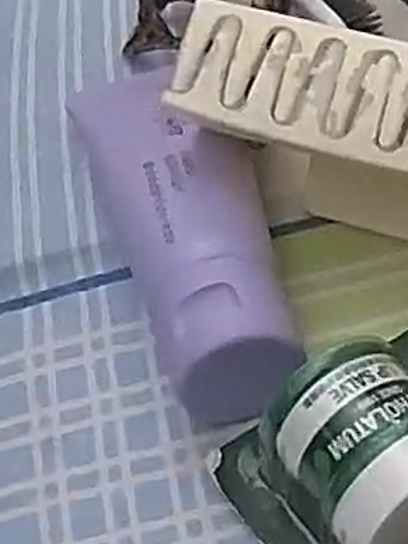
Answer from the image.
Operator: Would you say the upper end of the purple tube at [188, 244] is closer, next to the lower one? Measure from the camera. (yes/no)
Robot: No.
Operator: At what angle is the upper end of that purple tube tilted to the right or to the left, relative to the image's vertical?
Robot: Left by 22°.
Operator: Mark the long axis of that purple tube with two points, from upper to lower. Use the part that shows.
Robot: [120, 74] and [260, 414]
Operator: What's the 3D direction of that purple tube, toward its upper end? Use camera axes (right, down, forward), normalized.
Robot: x=-0.28, y=-0.66, z=0.70
